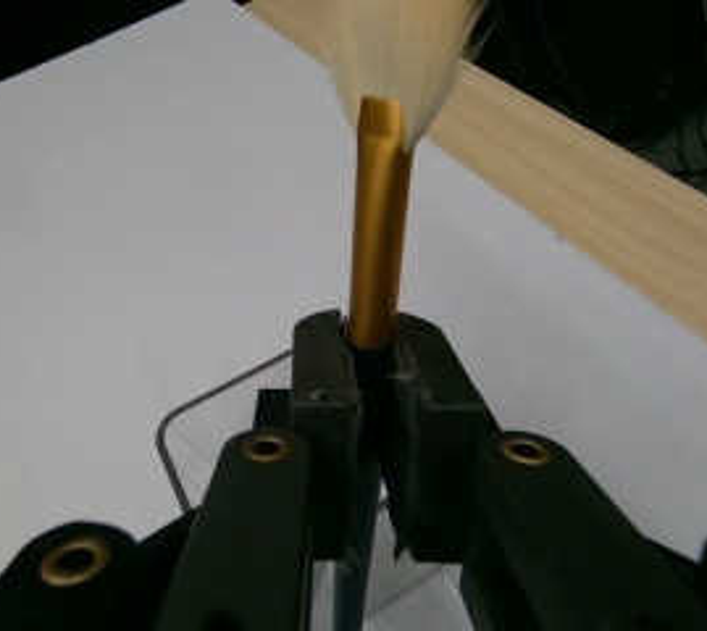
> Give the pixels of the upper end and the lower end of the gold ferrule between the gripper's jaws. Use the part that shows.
[388, 98] and [372, 349]
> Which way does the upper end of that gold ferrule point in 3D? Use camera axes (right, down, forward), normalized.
(0.04, -0.91, -0.42)
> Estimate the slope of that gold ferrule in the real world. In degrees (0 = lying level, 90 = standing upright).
60 deg
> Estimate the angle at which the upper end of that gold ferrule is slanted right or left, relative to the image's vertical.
4 deg right
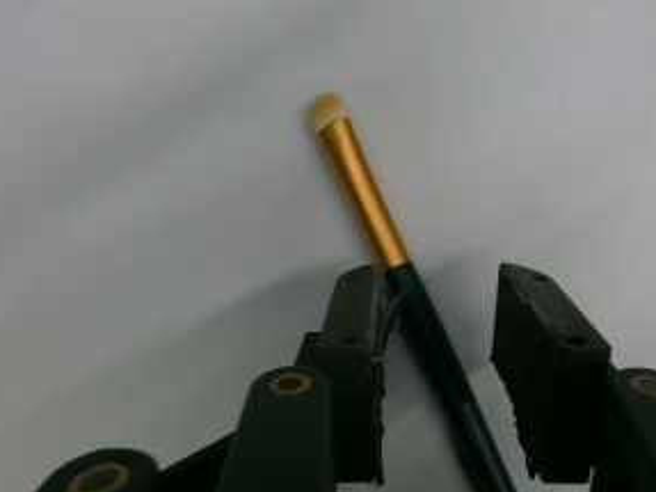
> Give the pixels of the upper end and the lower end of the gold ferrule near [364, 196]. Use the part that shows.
[331, 122] and [395, 267]
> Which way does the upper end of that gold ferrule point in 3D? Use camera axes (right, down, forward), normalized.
(-0.40, -0.91, 0.11)
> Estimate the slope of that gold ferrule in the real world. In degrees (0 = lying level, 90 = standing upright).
2 deg
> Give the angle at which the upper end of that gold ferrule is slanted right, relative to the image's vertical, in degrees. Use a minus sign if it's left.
-24
